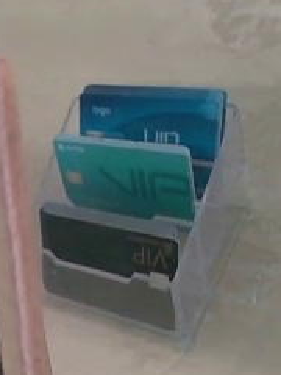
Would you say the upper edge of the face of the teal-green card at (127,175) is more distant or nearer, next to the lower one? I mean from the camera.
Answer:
Nearer
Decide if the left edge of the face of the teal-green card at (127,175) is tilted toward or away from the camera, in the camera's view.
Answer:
Away
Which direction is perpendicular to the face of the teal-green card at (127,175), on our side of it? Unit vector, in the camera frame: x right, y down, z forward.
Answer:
x=-0.46, y=0.47, z=-0.75
